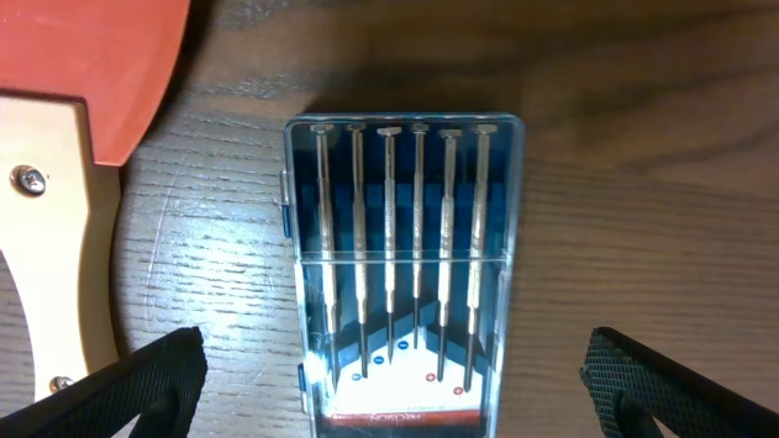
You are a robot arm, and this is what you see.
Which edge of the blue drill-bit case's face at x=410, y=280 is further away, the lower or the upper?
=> lower
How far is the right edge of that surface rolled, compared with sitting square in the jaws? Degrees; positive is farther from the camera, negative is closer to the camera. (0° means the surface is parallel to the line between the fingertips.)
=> 2
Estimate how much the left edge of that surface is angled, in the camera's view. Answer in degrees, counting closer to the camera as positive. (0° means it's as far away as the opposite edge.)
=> 5
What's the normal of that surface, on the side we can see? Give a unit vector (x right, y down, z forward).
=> (0.02, 0.36, -0.93)
